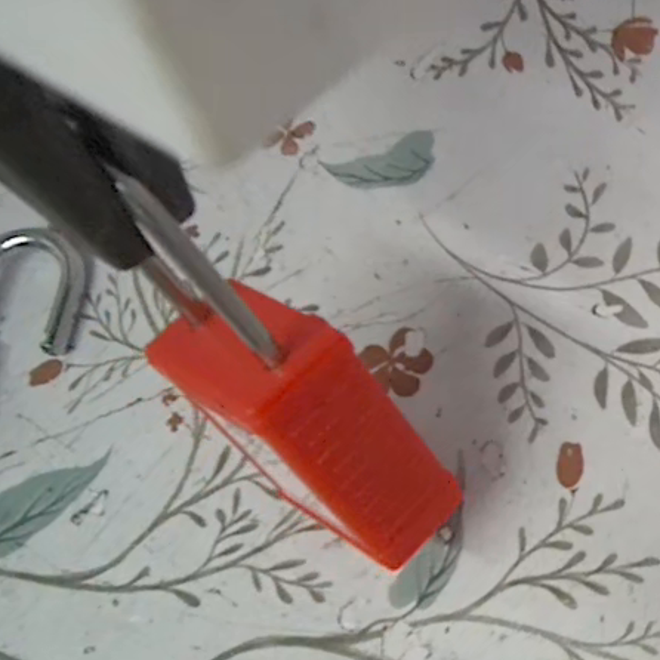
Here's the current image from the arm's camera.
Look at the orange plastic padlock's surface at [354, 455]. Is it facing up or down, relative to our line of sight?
Down
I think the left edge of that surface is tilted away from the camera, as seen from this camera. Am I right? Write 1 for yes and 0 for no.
0
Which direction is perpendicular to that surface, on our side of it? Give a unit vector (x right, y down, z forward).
[0.48, 0.28, -0.83]
